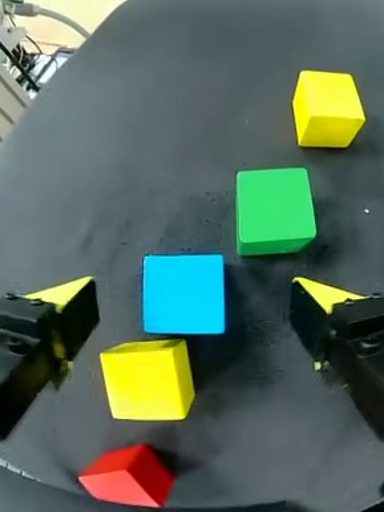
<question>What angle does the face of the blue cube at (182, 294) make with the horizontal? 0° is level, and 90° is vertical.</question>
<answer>1°</answer>
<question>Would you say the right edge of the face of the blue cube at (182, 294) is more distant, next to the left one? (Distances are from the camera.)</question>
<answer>no</answer>
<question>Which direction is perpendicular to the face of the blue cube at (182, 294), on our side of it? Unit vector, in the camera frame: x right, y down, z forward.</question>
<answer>x=-0.15, y=-0.15, z=-0.98</answer>
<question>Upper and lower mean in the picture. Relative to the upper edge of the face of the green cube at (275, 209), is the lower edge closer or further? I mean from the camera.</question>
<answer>closer</answer>
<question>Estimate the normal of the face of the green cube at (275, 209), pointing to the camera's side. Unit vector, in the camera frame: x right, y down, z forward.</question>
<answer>x=-0.13, y=-0.17, z=-0.98</answer>
